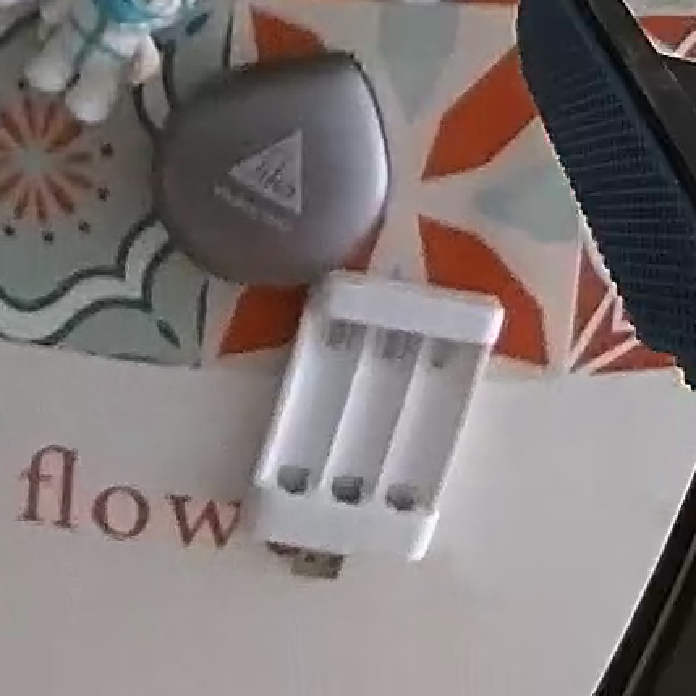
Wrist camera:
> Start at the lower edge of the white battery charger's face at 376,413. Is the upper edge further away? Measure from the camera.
no
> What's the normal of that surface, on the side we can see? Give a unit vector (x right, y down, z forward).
[-0.03, 0.33, -0.94]
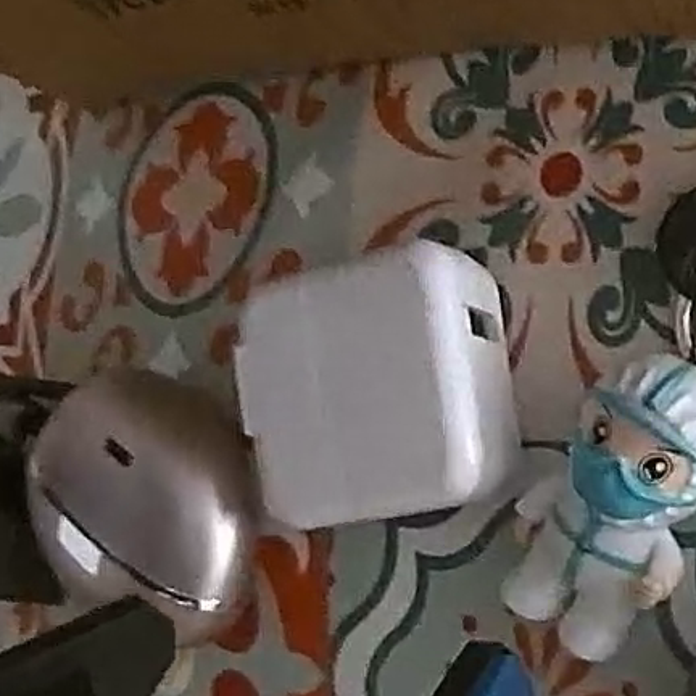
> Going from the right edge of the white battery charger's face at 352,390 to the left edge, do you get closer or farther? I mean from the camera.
farther
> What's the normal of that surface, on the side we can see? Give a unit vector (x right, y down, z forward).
[-0.48, -0.05, -0.88]
